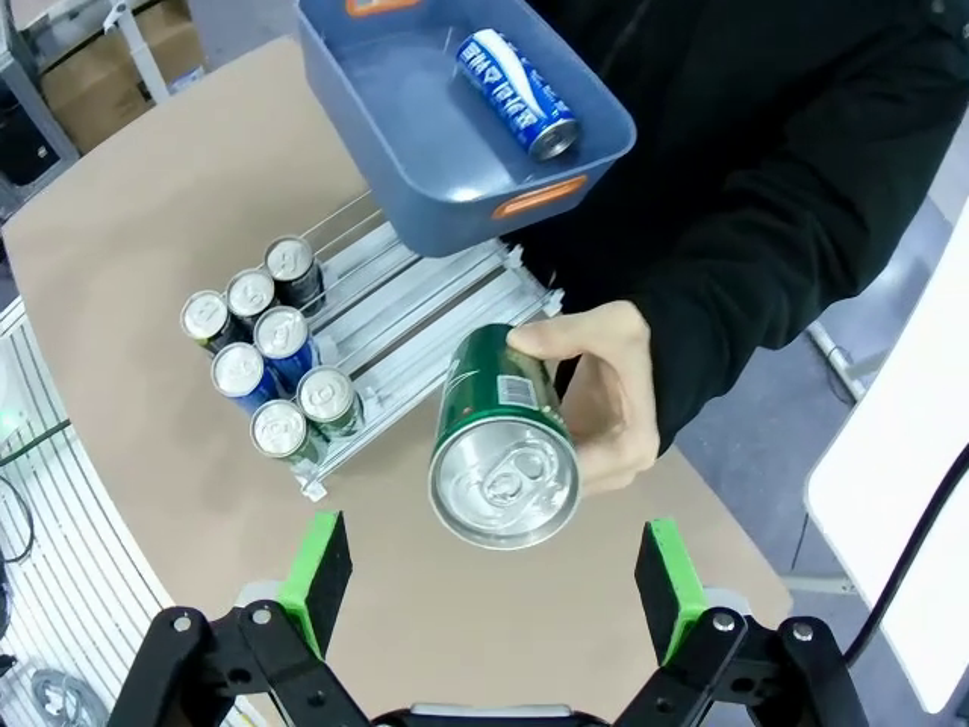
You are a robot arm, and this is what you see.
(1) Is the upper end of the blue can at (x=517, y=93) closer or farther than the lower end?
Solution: Farther
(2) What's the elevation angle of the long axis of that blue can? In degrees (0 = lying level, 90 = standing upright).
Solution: 3 deg
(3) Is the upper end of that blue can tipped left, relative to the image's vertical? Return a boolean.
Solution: True
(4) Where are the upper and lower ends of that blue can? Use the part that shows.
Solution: (x=469, y=36) and (x=563, y=152)
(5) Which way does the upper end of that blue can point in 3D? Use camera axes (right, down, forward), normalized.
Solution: x=-0.51, y=-0.85, z=0.13
